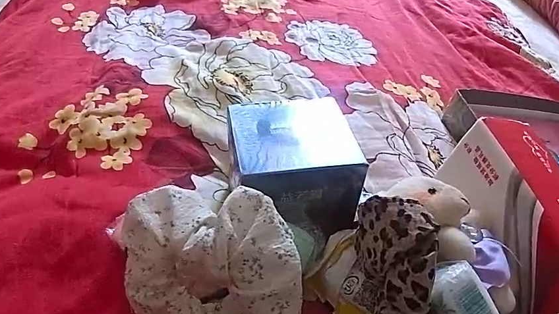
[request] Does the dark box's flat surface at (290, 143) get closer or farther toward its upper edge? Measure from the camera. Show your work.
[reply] Normal (right, down, forward): x=0.05, y=-0.75, z=-0.66
Result: farther
